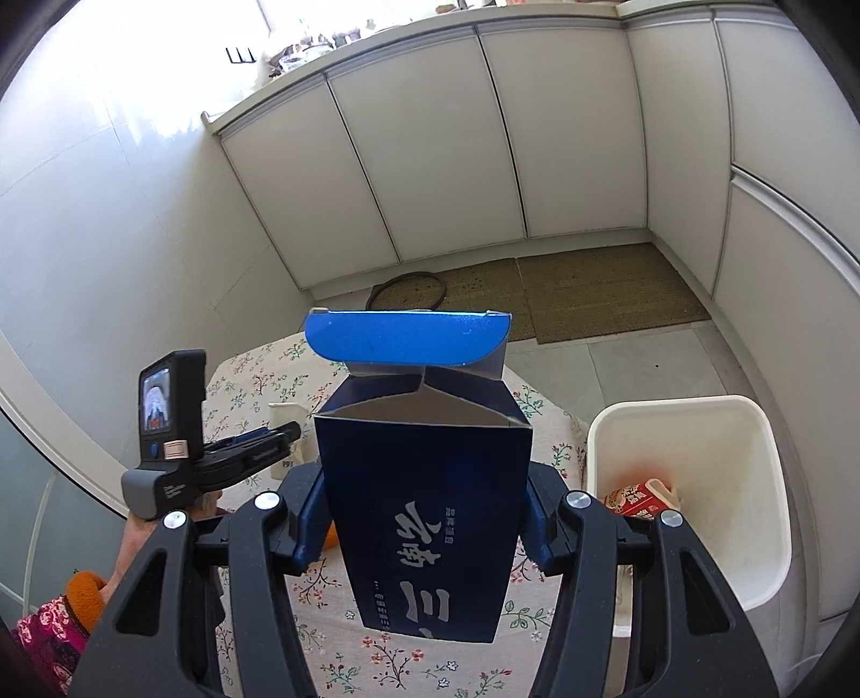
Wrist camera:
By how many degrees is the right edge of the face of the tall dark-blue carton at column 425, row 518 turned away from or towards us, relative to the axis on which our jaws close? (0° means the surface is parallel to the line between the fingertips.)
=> towards by 8°
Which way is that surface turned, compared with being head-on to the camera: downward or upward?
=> down
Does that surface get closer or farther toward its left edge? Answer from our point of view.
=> farther
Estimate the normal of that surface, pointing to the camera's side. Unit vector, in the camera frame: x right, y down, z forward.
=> (-0.13, 0.16, -0.98)
